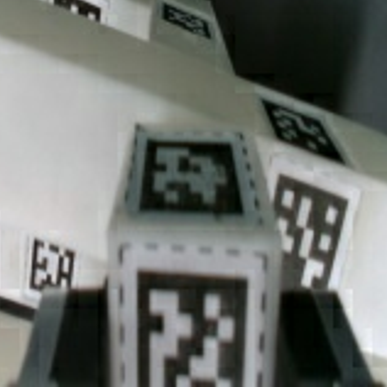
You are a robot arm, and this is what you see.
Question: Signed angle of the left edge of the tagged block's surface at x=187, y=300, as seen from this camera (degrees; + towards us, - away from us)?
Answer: 3

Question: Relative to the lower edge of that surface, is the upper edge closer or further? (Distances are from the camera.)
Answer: closer

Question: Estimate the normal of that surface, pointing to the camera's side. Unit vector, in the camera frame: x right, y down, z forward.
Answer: [0.07, 0.37, -0.93]

